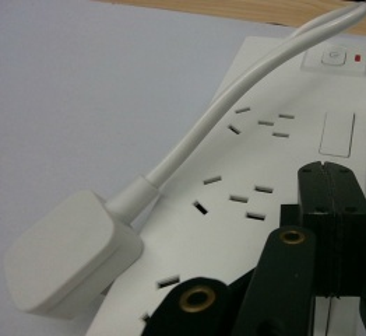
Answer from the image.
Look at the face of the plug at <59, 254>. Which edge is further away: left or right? left
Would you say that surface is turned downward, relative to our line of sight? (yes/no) no
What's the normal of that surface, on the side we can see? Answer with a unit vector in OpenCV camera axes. (-0.48, -0.58, -0.66)
